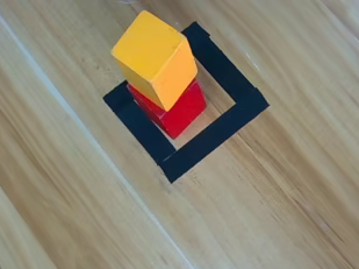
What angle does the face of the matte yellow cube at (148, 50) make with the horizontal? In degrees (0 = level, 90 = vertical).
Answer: 1 degree
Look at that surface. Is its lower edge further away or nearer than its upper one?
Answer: nearer
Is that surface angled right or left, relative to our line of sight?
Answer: left
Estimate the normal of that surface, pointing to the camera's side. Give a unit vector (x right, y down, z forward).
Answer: (-0.24, -0.41, -0.88)
